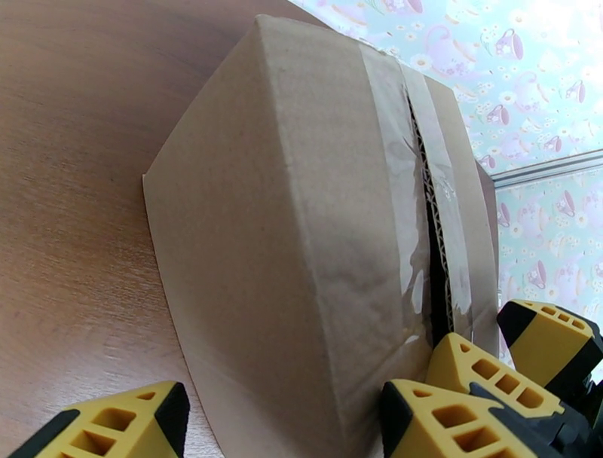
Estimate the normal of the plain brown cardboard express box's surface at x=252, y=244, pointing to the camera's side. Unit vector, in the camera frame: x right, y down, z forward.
x=-0.75, y=0.15, z=-0.64

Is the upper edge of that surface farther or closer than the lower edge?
Closer.

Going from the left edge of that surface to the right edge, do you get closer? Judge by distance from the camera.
Yep.

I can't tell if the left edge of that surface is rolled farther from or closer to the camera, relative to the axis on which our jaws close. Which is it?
Farther.

